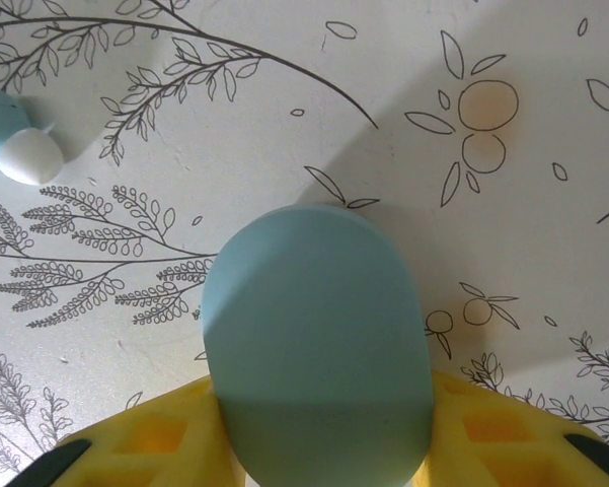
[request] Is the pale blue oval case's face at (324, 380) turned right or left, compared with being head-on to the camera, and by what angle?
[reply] 6 degrees left
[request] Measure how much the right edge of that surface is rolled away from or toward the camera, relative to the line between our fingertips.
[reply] 6 degrees toward
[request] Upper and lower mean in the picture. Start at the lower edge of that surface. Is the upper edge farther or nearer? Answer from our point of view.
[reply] nearer
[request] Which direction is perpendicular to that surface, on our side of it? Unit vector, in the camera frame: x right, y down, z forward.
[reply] (-0.14, 0.22, -0.97)
